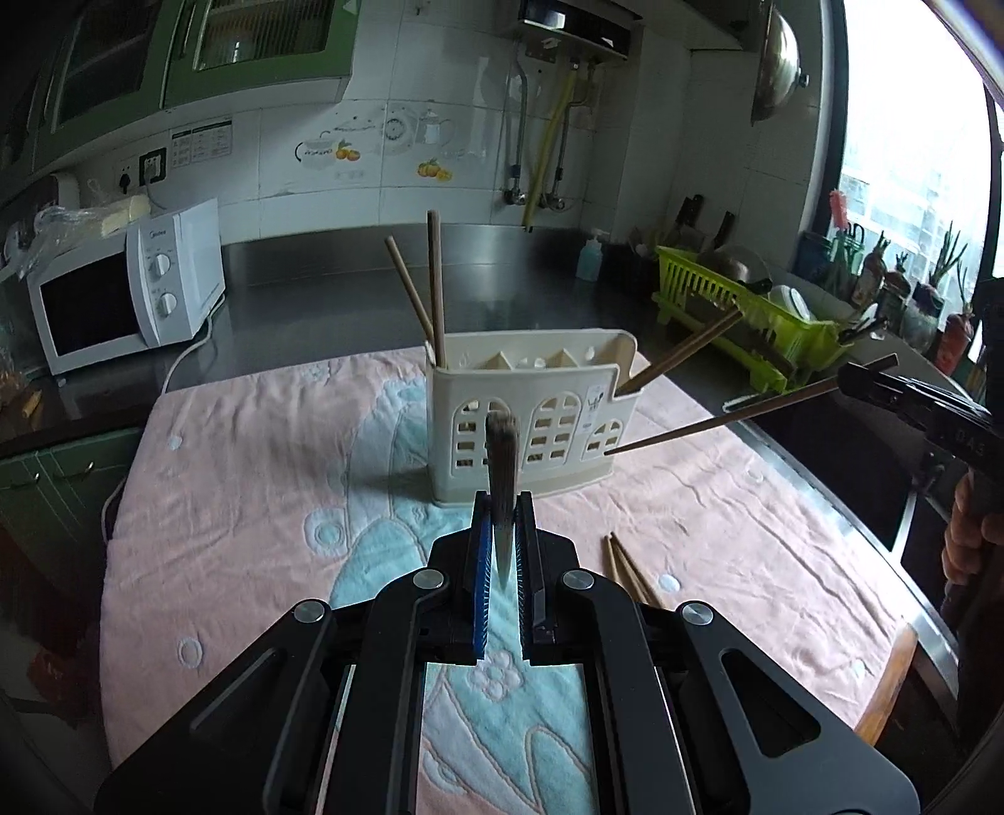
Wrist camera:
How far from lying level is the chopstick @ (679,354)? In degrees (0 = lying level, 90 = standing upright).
54 degrees
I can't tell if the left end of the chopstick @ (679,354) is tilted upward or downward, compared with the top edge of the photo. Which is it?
down
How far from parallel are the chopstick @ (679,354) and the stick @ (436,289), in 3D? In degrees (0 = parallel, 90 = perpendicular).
39 degrees
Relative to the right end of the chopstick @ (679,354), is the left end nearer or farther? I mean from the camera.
farther
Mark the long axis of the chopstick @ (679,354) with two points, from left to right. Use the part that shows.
(615,396) and (741,312)
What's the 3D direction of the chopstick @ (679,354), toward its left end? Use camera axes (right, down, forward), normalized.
x=-0.65, y=0.49, z=0.59
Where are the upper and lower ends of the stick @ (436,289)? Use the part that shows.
(434,210) and (441,368)
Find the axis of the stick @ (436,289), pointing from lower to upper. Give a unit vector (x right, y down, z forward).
x=0.04, y=-0.75, z=-0.67
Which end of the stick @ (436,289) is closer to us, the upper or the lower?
upper
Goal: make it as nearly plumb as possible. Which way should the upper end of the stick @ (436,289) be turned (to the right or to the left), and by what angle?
turn it 5 degrees right
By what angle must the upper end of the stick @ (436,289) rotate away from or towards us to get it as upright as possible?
turn it 5 degrees away from us
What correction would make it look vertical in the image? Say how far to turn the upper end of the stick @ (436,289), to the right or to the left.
turn it 2 degrees right
